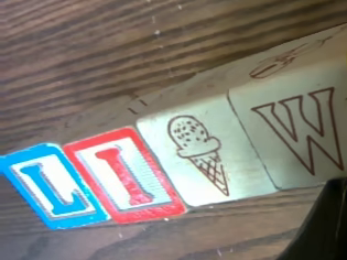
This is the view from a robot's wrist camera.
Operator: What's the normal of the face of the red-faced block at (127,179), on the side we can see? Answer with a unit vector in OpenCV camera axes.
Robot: [-0.57, 0.51, -0.64]
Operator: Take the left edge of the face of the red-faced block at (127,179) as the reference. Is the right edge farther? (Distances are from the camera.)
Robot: no
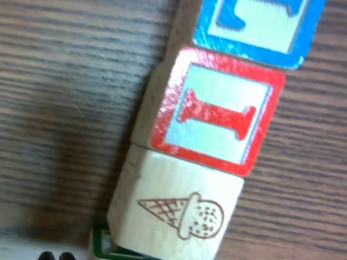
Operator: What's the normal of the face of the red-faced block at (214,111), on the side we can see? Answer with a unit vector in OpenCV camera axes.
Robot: [0.27, 0.01, -0.96]
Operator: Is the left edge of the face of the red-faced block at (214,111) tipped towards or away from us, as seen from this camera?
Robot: towards
